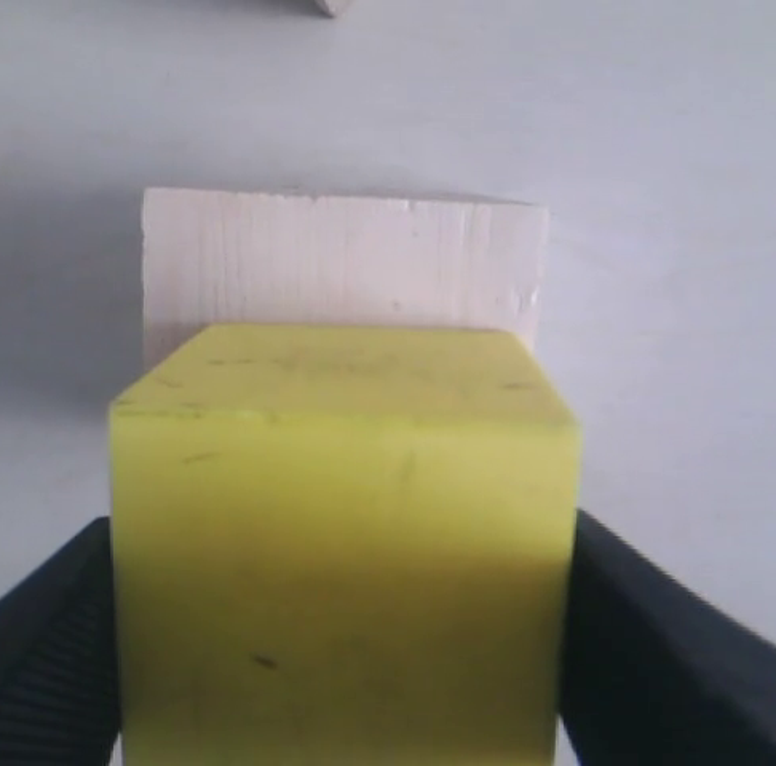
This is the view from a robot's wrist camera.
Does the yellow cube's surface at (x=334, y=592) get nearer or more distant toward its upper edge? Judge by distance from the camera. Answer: nearer
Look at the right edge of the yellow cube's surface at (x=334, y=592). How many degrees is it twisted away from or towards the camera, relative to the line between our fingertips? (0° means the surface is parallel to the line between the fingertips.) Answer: towards by 3 degrees
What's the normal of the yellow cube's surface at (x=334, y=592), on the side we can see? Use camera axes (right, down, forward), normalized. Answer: (0.04, 0.20, -0.98)
